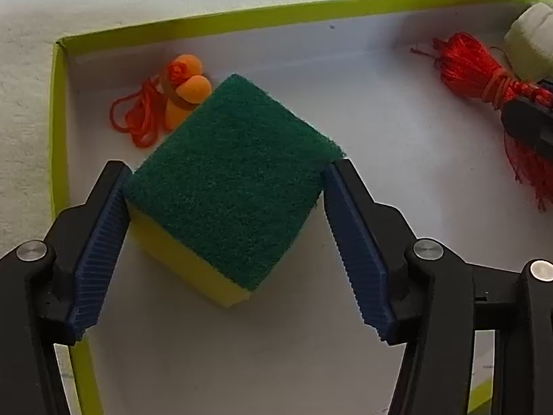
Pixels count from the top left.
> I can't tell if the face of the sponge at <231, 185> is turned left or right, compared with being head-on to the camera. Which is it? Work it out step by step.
Normal (right, down, forward): (0.25, -0.23, -0.94)
Result: Right.
